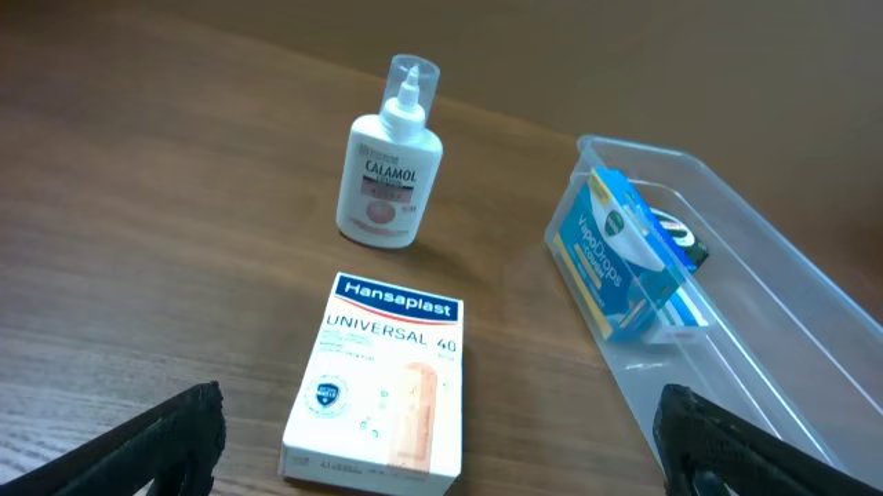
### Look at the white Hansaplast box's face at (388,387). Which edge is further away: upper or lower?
upper

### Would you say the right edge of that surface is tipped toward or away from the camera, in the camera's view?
away

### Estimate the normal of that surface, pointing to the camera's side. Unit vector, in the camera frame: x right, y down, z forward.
x=0.26, y=-0.69, z=-0.67

